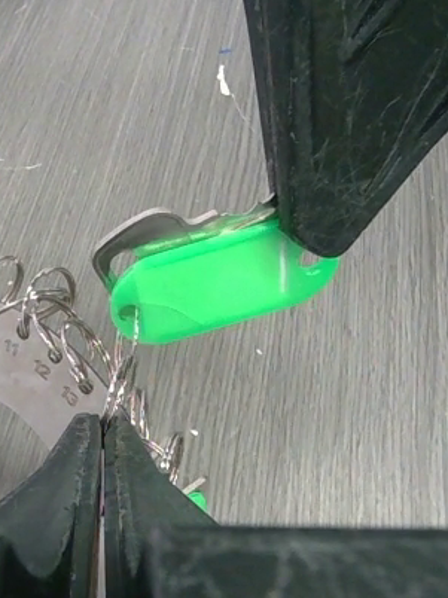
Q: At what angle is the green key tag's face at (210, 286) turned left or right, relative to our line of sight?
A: 18 degrees right
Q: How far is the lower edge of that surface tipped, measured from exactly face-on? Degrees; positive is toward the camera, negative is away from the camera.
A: -27
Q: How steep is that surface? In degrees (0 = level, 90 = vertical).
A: 63 degrees
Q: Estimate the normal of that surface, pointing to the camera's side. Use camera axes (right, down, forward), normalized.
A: x=0.30, y=0.45, z=-0.84
